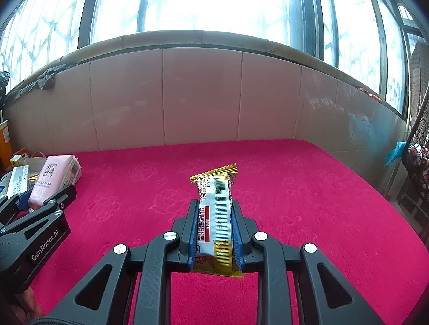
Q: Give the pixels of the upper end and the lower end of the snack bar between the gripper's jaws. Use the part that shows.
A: 215,164 and 214,278
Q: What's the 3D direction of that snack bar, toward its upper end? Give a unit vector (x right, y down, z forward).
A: [0.00, -0.79, 0.61]
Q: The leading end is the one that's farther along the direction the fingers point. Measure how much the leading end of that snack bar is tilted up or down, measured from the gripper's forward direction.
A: up by 37°
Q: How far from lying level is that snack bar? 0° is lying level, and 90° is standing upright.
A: 23°
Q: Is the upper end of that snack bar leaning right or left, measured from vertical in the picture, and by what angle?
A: 0°
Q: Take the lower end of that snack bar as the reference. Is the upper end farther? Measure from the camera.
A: yes
